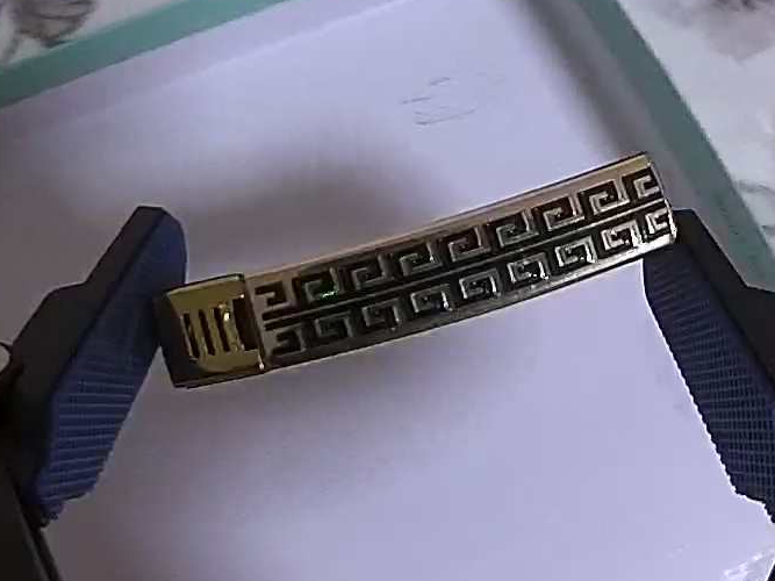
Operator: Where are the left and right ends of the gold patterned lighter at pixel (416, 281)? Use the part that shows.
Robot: (163, 350) and (663, 190)
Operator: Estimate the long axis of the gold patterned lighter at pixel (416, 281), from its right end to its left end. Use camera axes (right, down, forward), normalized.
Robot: [-0.95, 0.31, 0.00]
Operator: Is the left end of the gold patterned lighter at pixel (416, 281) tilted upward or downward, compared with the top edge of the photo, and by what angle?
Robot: Downward by 18°
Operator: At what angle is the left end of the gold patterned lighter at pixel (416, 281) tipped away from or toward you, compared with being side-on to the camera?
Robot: Toward me by 3°
